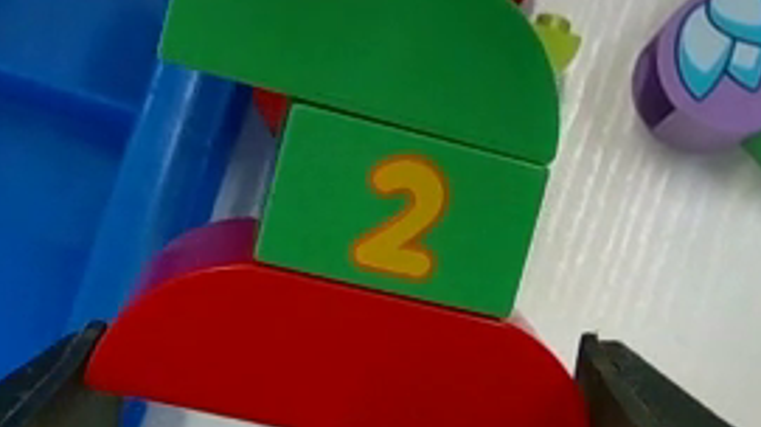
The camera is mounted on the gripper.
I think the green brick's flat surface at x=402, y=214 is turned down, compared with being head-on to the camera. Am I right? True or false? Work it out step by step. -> Normal (right, down, forward): [0.09, 0.17, -0.98]
Result: True
